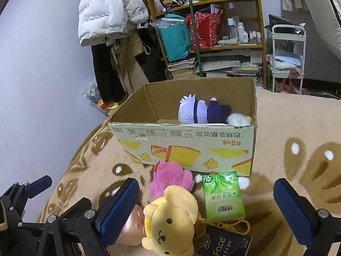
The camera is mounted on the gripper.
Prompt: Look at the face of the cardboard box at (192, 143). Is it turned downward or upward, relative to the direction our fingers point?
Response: Downward

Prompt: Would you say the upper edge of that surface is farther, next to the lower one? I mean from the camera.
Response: No

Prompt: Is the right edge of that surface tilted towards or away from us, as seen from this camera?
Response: Towards us

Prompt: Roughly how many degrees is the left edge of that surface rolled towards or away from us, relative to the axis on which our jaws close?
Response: 12° away from us

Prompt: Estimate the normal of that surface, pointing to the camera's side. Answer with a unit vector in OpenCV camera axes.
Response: x=-0.36, y=0.68, z=-0.64

